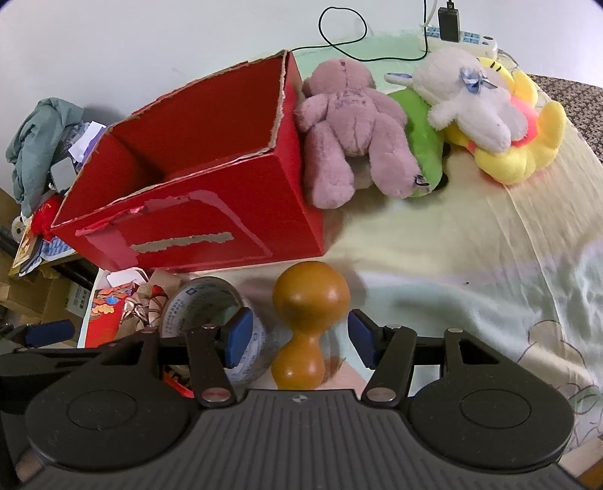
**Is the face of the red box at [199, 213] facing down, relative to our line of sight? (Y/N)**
Y

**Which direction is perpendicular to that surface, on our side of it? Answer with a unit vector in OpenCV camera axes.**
x=0.00, y=0.85, z=-0.53

